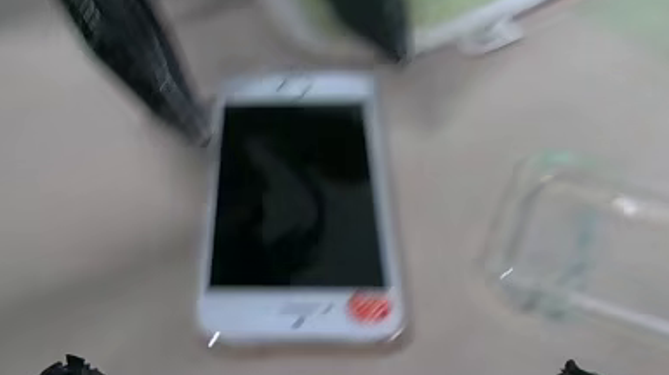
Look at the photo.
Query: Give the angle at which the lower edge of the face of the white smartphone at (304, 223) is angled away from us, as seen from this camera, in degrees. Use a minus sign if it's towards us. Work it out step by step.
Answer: Normal (right, down, forward): [0.07, -0.74, -0.66]
Result: -45
